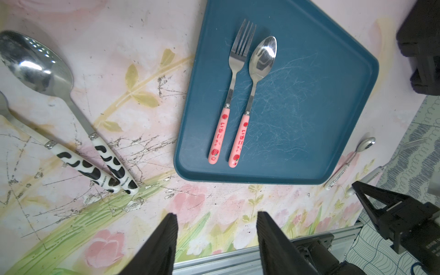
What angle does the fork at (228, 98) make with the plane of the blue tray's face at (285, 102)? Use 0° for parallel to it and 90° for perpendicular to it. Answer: 4°
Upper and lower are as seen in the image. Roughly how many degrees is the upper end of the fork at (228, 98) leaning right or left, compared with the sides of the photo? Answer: 14° right
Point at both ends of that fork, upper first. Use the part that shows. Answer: (248, 19) and (212, 164)
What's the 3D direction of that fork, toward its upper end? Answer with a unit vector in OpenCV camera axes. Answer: x=0.25, y=-0.95, z=-0.19
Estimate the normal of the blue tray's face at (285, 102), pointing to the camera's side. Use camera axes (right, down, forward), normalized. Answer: x=0.37, y=0.35, z=-0.86
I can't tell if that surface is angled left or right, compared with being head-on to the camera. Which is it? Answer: right
